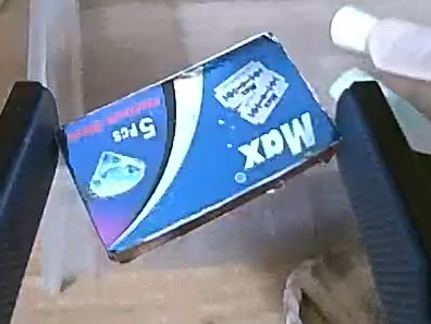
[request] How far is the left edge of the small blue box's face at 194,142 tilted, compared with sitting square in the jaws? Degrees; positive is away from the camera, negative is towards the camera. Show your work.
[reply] Normal (right, down, forward): [-0.10, -0.35, -0.93]
Line between the fingertips: [1.00, 0.00, 0.04]
Result: 8
